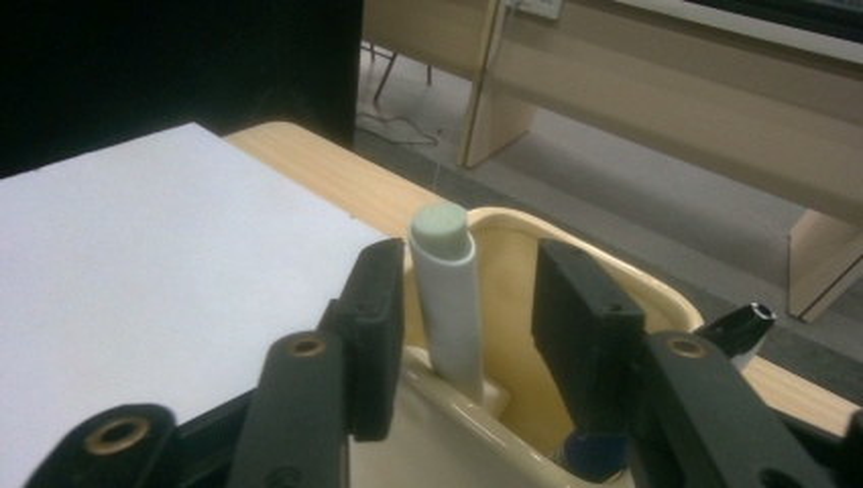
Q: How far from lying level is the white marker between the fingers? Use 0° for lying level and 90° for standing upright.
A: 61°
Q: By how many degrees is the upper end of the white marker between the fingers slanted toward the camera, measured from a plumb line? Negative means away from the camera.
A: -20
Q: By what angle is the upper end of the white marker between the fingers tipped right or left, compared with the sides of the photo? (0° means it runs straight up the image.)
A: Left by 7°
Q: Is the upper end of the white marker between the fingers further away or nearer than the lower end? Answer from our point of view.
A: Nearer
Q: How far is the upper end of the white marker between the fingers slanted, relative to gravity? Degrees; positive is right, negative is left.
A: -22
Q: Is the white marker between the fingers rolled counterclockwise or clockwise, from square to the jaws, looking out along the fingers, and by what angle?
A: Counterclockwise by 8°
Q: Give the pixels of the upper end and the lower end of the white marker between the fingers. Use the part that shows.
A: (438, 201) and (464, 408)
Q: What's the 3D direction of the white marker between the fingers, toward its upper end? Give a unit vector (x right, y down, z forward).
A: [-0.13, -0.95, -0.28]
